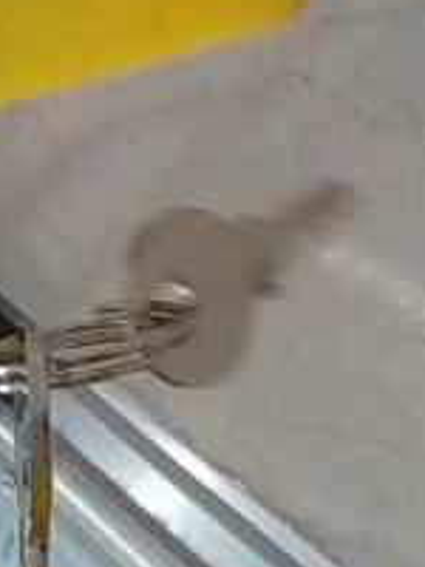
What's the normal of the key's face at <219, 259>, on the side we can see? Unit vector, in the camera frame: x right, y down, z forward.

x=-0.59, y=0.14, z=-0.79

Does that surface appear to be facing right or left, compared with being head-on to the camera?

Left

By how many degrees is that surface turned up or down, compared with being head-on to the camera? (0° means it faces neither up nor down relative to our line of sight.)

9° down

